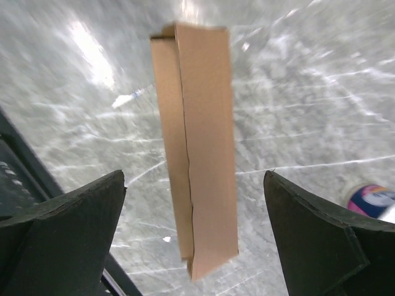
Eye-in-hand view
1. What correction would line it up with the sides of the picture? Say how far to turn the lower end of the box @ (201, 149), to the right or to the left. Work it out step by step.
Ends: lower (213, 279); upper (190, 21)
Result: Turn it 5 degrees left
